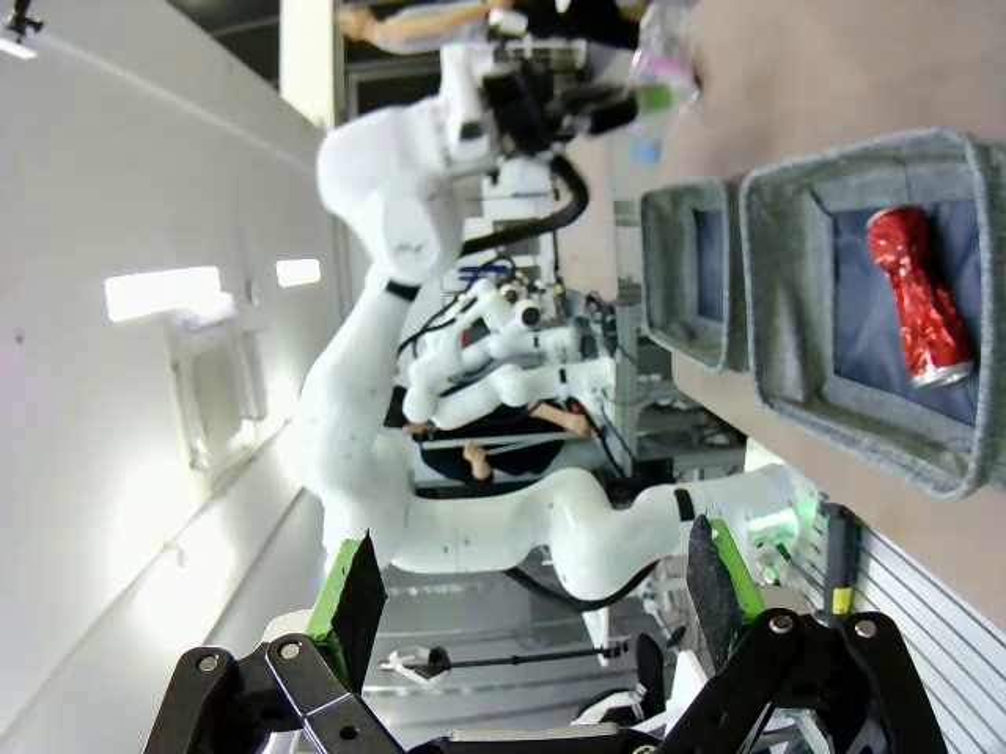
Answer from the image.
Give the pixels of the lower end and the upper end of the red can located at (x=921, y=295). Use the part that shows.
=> (x=945, y=386) and (x=890, y=207)
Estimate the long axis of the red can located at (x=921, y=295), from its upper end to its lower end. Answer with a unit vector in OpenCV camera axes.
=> x=0.11, y=0.96, z=-0.25
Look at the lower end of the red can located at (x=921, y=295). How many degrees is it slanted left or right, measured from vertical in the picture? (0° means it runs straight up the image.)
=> 17 deg right
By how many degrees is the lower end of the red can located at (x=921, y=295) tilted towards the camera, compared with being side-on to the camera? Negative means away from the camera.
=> 14
